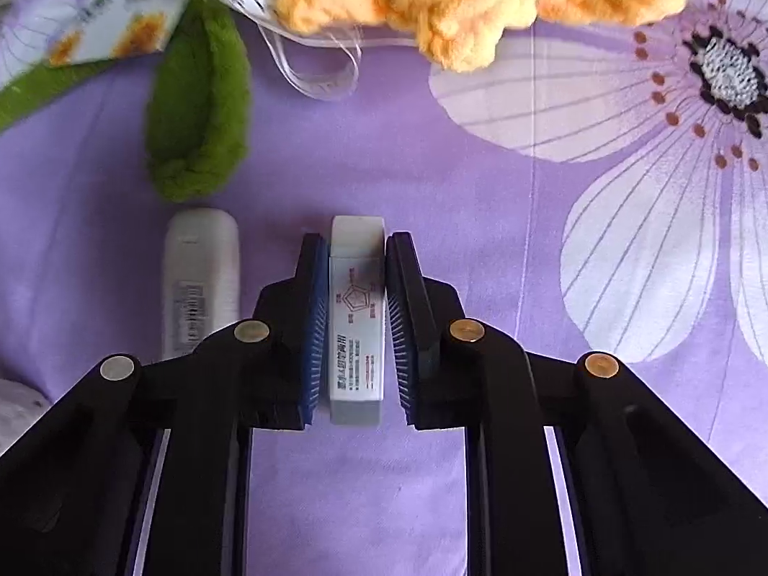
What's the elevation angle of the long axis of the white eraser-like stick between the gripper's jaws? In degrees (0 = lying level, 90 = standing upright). 4°
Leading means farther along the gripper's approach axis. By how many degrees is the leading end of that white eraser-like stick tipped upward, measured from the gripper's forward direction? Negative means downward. 52
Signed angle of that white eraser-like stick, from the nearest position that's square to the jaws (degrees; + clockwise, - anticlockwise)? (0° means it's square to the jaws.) 2
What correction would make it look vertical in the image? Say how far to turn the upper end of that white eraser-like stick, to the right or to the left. turn it left by 2°
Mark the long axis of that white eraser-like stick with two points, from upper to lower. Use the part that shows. (x=358, y=216) and (x=352, y=424)
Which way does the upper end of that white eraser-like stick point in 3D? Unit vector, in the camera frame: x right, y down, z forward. [0.01, -1.00, 0.05]
